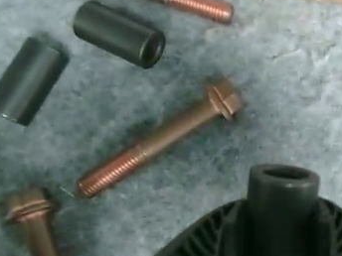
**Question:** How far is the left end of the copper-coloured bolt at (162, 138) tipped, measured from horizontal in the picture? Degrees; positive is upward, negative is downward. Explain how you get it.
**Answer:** Ends: left (79, 192); right (236, 90)
Result: -33

